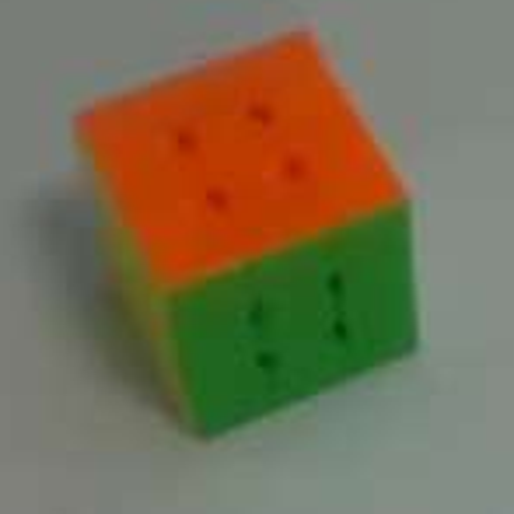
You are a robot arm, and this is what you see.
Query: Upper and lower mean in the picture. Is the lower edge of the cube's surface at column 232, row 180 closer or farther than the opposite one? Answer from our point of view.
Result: Closer.
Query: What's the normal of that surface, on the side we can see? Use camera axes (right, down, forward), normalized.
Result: (-0.08, -0.65, -0.75)
